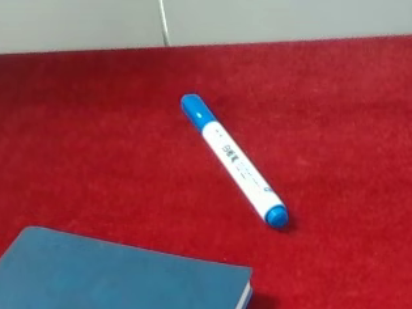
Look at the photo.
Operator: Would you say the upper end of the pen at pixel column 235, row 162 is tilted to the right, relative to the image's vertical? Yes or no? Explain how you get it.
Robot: Ends: upper column 185, row 95; lower column 283, row 225
Result: No
